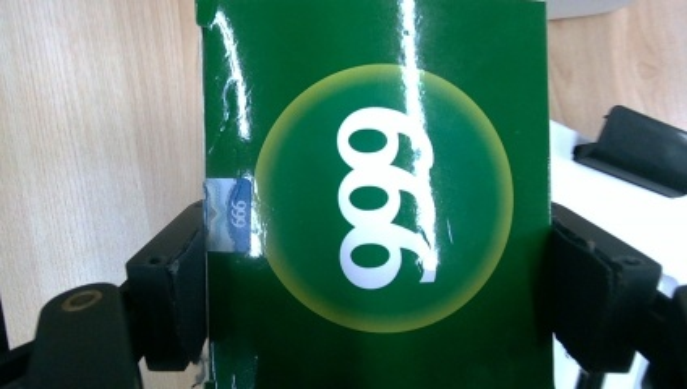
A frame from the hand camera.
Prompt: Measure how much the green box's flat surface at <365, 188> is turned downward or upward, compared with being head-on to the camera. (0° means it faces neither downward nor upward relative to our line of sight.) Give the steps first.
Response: Normal (right, down, forward): x=0.04, y=0.02, z=-1.00
Result: 0 deg

